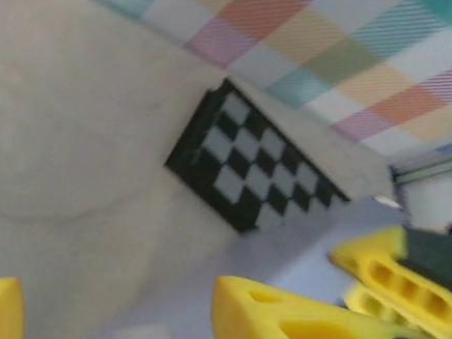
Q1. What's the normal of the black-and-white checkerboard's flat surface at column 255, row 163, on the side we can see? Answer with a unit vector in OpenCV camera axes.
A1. x=0.68, y=-0.31, z=-0.67

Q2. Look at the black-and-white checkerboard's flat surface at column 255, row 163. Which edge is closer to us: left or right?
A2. Left.

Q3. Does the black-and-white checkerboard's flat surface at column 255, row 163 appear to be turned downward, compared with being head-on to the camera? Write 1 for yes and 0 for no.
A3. 0

